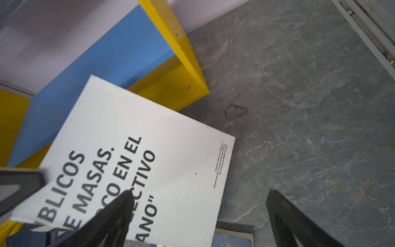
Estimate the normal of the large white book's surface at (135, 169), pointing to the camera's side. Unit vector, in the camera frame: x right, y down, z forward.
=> [0.30, -0.12, -0.95]
